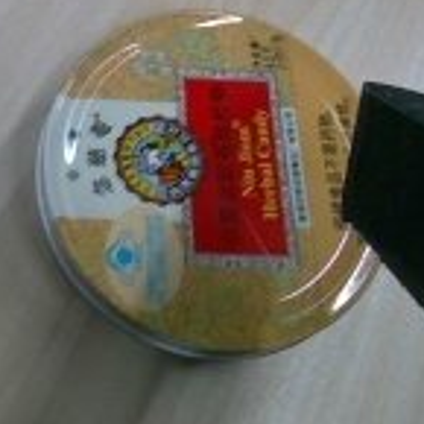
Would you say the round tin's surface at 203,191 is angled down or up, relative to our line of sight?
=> Up.
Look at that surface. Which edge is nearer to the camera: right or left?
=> The left edge.
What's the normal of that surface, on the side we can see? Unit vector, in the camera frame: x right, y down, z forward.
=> (0.27, -0.23, -0.94)
